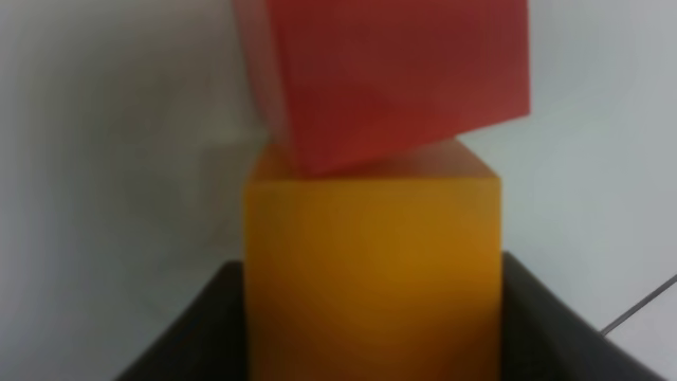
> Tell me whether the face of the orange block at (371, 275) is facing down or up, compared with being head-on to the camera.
Down.
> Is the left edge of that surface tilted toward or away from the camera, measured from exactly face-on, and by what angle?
Toward the camera by 5°.
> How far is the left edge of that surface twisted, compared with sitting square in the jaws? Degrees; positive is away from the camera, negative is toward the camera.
-1
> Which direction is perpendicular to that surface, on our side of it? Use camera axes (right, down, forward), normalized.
x=0.03, y=0.28, z=-0.96
